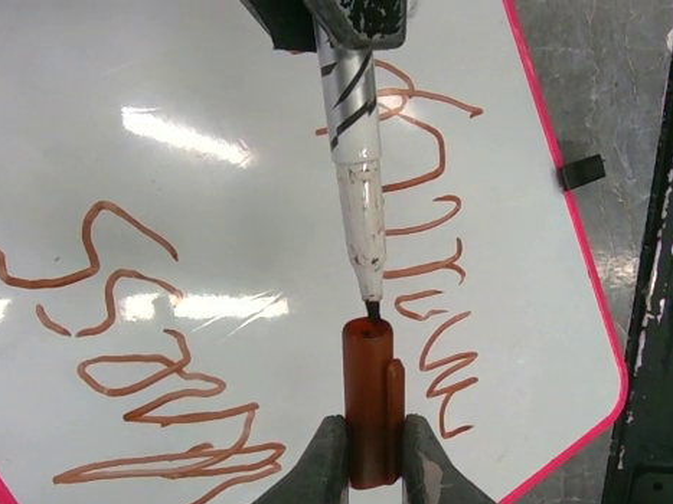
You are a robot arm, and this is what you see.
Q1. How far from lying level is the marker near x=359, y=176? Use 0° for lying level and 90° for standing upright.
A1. 9°

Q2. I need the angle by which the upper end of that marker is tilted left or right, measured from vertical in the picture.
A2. 6° left

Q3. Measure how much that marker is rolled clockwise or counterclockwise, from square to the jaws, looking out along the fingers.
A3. 5° counterclockwise

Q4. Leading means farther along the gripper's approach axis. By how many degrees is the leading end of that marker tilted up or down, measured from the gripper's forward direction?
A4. 69° up

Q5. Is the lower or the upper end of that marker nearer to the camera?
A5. upper

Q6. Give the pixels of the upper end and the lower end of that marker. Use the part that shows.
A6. x=343, y=22 and x=374, y=314

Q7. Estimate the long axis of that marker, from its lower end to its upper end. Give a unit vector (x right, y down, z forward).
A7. x=-0.12, y=-0.93, z=-0.35

